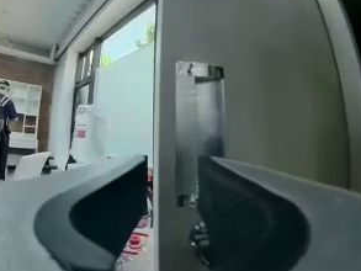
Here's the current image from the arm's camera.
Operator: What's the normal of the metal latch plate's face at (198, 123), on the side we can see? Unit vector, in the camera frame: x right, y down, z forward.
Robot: (0.34, 0.07, -0.94)
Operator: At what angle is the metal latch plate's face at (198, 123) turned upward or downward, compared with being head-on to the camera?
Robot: 0°.
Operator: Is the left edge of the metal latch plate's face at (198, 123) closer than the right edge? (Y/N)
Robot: Y
